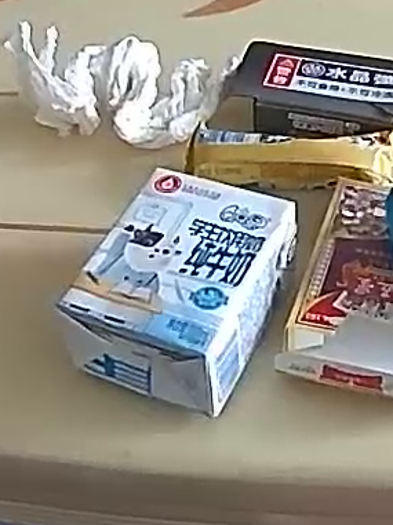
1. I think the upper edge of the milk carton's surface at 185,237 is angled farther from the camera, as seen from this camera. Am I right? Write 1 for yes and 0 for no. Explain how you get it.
Normal (right, down, forward): [-0.08, -0.68, -0.73]
Result: 1
